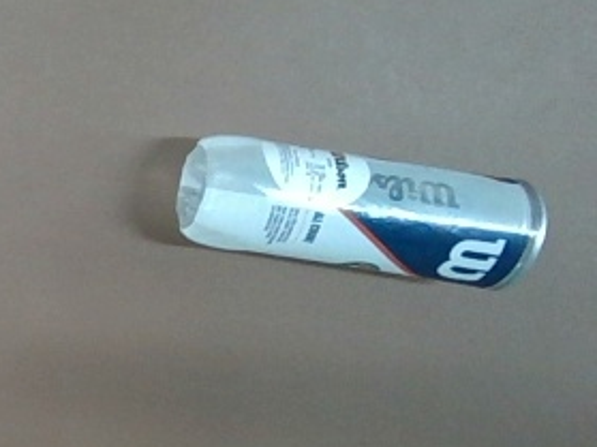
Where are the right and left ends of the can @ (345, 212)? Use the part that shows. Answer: (542, 244) and (179, 184)
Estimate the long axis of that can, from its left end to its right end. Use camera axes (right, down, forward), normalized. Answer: [0.91, 0.17, 0.39]
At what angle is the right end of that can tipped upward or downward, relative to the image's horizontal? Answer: 9 degrees down
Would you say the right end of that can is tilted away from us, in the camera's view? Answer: Yes
